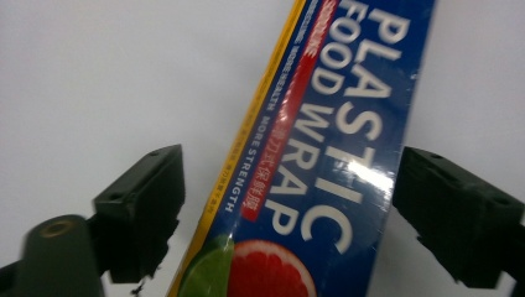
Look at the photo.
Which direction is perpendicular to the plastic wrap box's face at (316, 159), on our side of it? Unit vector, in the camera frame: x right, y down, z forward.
[-0.05, -0.29, -0.96]
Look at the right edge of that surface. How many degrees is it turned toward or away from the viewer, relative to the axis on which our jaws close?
3° toward
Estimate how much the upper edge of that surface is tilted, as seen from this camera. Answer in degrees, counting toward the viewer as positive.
-15
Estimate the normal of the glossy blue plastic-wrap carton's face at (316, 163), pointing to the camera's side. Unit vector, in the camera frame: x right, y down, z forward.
[-0.05, -0.29, -0.96]
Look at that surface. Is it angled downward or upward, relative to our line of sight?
up
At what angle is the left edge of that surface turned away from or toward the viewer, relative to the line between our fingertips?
3° away
